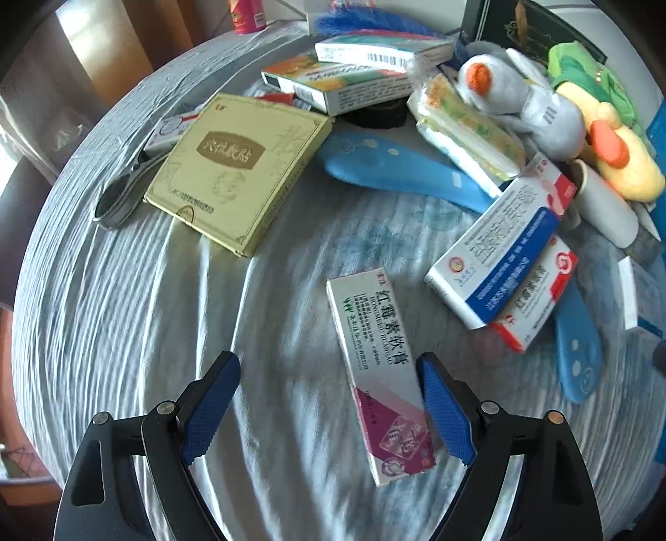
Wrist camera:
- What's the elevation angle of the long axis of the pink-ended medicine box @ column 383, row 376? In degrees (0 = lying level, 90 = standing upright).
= 1°
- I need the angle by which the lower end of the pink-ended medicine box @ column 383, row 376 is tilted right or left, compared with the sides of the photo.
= 15° right
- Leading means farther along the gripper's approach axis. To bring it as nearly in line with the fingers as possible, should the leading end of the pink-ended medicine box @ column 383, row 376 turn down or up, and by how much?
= Turn it 57° down
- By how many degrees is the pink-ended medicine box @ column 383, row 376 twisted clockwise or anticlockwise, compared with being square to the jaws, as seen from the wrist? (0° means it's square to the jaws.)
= 17° anticlockwise
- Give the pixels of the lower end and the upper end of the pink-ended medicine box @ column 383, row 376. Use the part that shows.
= column 409, row 478 and column 354, row 272
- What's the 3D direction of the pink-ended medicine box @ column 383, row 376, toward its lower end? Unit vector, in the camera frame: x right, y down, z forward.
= (0.25, 0.91, -0.33)
